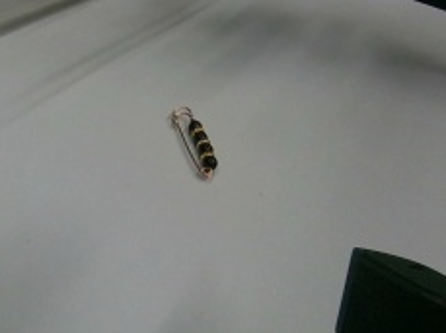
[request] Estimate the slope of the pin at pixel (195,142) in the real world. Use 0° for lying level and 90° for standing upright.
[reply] 2 degrees
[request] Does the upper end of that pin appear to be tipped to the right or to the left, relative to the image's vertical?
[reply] Left
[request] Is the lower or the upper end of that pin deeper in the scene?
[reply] Upper
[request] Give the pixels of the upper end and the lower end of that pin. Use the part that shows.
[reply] (178,108) and (213,176)
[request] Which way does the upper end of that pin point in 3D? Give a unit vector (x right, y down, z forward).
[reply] [-0.36, -0.66, 0.66]
